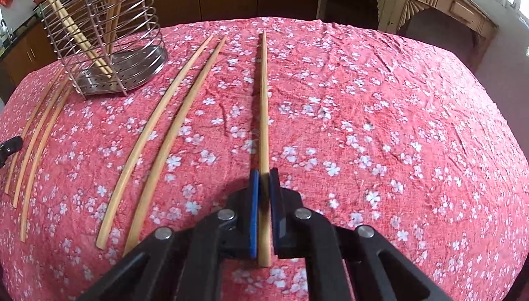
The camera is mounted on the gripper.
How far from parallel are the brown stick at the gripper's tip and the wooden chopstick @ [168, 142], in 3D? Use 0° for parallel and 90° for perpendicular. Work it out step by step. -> Ends: upper [263, 30]; lower [264, 266]
Axis, lower to upper (right, down, forward): [0.00, -0.84, 0.54]
Other ends: upper [226, 37]; lower [128, 255]
Other axis, lower to upper: [0.14, -0.84, 0.52]
Result: 9 degrees
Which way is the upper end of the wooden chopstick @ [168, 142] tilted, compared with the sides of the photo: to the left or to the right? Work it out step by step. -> Ends: upper [226, 37]; lower [128, 255]
Result: right
